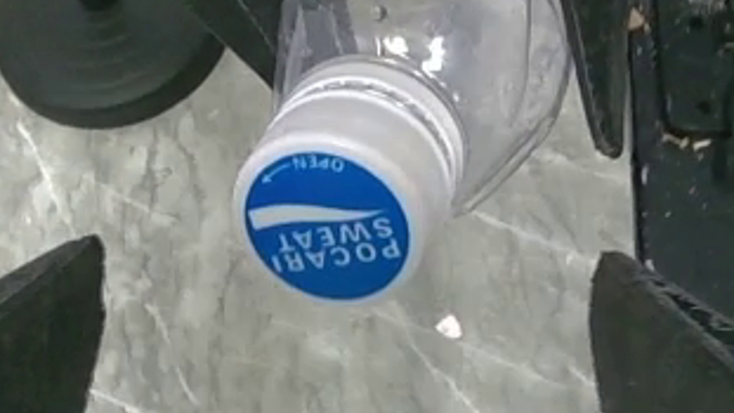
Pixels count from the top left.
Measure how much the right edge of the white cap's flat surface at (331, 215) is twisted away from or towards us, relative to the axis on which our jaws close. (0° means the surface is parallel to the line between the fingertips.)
14° towards

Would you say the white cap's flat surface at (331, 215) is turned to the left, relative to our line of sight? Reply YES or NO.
YES

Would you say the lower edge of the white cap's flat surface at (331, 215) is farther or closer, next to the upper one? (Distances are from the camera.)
farther

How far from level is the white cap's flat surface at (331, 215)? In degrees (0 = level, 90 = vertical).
48°

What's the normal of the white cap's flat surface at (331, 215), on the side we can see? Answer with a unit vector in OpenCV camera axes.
x=-0.27, y=0.45, z=-0.85

